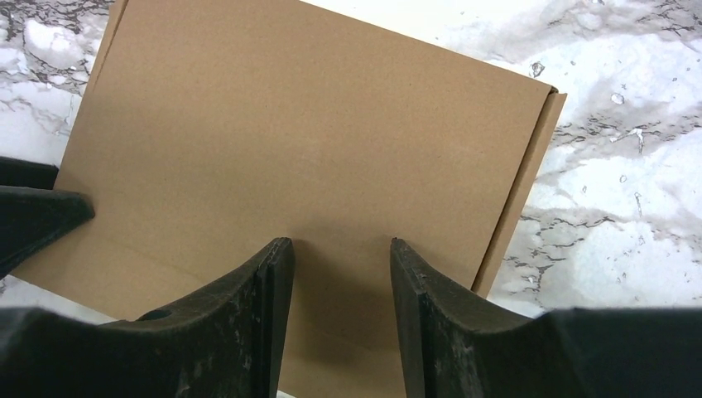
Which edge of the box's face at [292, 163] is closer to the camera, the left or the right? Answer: the right edge
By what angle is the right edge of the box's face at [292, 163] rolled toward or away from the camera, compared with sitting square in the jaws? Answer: 4° toward the camera
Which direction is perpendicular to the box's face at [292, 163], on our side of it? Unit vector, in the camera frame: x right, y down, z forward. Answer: [-0.08, -0.01, -1.00]
